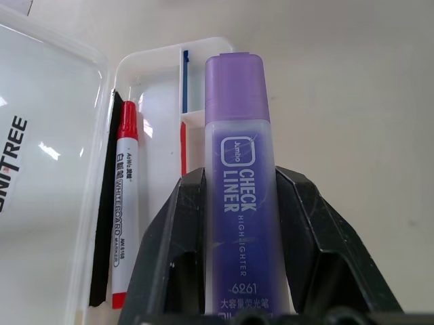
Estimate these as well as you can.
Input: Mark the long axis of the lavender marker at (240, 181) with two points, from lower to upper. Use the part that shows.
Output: (247, 318) and (233, 53)
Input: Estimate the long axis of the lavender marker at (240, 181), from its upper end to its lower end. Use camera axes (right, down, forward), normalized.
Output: x=0.01, y=0.92, z=-0.40
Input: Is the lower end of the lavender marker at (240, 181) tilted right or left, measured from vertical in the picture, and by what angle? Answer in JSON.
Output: {"direction": "right", "degrees": 3}
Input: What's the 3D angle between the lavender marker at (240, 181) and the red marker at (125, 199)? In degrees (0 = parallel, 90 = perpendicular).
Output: 5°.
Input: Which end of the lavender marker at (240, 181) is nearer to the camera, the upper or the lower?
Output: The lower end.
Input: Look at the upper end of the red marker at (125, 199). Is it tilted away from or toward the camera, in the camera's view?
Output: Away.
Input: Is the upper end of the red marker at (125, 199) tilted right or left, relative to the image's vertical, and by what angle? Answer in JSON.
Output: {"direction": "right", "degrees": 2}
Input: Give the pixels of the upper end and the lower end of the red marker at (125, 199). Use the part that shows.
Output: (129, 101) and (123, 307)
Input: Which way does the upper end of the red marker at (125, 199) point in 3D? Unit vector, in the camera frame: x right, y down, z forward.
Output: x=-0.11, y=-0.90, z=0.41
